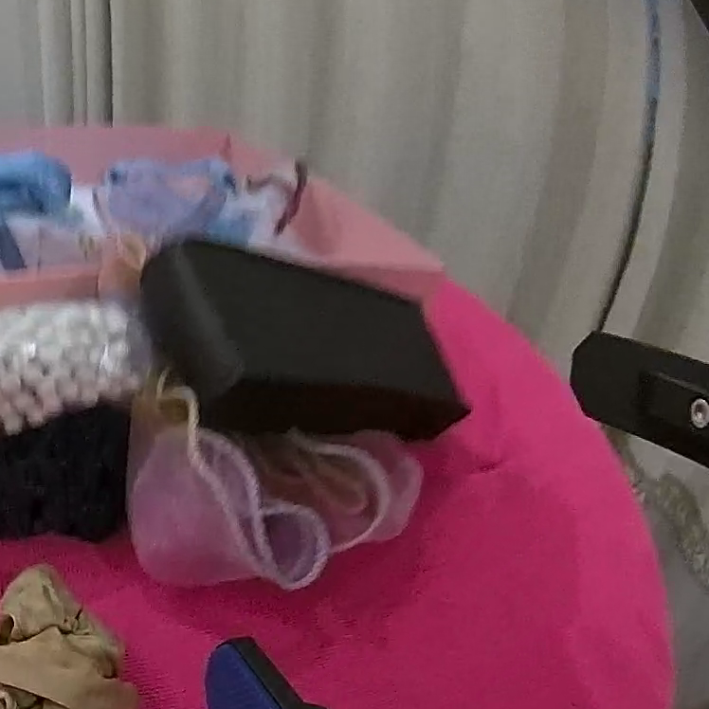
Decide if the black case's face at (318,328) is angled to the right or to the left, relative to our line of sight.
Right
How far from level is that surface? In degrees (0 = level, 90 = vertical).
20°
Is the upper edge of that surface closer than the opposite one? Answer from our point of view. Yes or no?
No
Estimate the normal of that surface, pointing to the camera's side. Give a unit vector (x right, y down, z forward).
[0.61, -0.63, -0.48]
